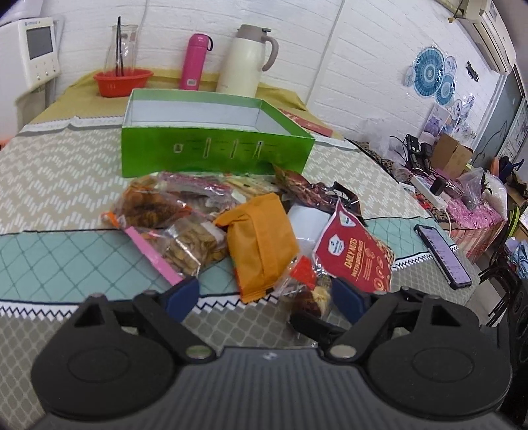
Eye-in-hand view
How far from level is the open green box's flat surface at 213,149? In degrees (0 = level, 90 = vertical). 89°
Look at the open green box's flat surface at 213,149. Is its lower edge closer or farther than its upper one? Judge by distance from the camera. Farther
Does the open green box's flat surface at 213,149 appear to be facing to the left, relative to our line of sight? Nope
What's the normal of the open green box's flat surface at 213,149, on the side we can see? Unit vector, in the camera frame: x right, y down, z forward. [0.39, 0.67, -0.63]
